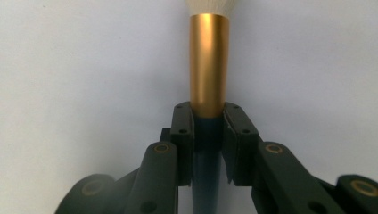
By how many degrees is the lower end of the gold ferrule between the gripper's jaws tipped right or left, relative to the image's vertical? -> left by 4 deg
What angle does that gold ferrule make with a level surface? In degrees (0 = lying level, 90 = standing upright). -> 9 deg
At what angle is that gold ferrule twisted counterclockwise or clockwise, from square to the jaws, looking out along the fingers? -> clockwise by 2 deg
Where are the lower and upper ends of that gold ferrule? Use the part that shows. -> (205, 117) and (212, 13)
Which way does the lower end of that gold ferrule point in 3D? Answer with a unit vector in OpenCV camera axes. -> (-0.04, 0.97, 0.24)
